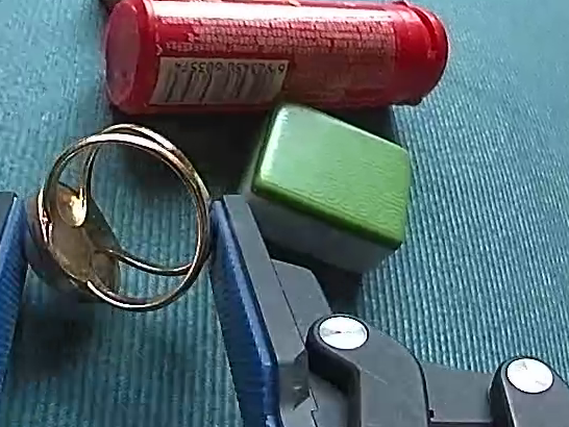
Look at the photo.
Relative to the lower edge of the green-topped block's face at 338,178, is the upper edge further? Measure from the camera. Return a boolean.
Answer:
True
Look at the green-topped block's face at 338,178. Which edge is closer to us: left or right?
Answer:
The left edge
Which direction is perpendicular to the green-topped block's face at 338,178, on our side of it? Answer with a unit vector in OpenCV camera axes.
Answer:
x=0.41, y=-0.45, z=-0.80
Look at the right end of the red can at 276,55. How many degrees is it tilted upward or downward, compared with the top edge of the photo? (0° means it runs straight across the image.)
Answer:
1 degree upward
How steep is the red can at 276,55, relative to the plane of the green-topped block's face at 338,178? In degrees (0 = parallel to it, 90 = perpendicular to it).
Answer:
1 degree
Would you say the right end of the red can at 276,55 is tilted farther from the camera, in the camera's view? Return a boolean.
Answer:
True
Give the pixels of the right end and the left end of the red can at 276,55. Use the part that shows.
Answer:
447,53 and 104,56
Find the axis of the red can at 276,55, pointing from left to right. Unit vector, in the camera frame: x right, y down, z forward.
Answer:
x=0.87, y=-0.10, z=0.49
